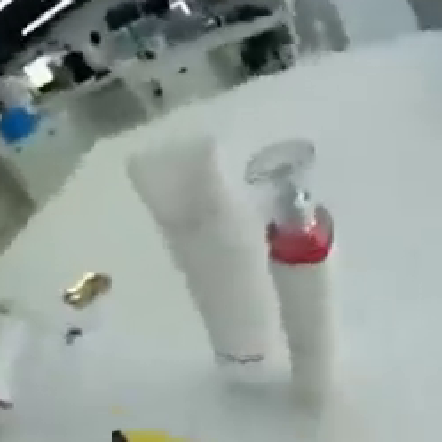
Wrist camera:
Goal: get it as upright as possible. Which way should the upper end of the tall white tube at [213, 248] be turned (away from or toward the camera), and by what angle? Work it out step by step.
Ends: upper [157, 140]; lower [255, 363]
Axis, lower to upper (right, down, forward): (-0.40, -0.83, -0.40)
Up: (-0.34, -0.82, -0.47)
Result: Turn it toward the camera by 5 degrees
